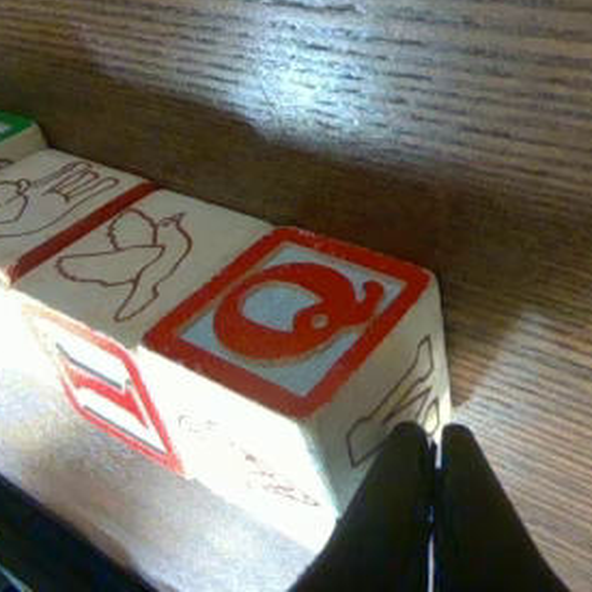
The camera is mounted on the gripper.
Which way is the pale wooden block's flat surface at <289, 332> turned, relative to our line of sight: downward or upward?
Up
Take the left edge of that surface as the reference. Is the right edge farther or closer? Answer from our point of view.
Closer
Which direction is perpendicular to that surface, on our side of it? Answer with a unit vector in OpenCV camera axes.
x=-0.19, y=-0.72, z=-0.66
